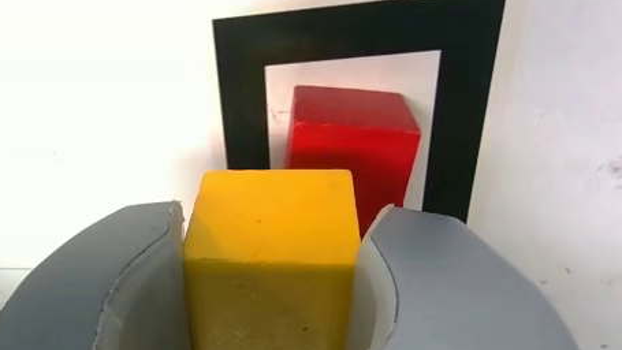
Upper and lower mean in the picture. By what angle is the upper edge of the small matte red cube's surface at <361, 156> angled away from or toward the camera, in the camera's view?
Toward by 24°
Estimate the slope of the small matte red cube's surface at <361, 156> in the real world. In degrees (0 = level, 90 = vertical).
2°
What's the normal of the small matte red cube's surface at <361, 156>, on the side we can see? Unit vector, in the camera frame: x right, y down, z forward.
x=0.00, y=0.43, z=-0.90
